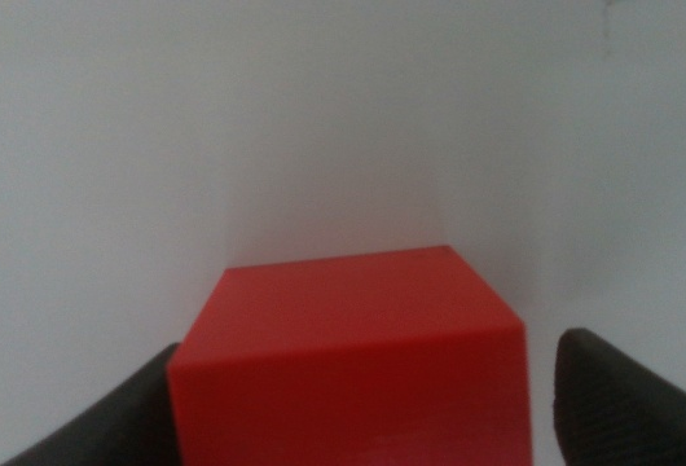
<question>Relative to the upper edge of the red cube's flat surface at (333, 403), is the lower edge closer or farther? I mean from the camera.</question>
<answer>farther</answer>
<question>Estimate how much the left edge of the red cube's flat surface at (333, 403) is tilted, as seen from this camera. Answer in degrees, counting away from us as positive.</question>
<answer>-1</answer>
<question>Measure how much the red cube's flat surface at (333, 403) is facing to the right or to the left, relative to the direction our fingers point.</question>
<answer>4 degrees to the right</answer>
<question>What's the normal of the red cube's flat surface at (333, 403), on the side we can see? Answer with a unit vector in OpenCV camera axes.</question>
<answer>(0.03, 0.12, -0.99)</answer>
